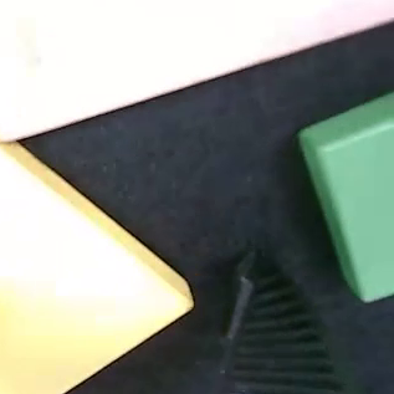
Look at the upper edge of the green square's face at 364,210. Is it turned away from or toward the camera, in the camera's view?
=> toward the camera
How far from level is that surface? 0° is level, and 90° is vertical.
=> 3°
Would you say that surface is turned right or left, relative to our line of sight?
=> right
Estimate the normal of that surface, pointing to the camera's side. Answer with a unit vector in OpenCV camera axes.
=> (0.19, 0.47, -0.86)
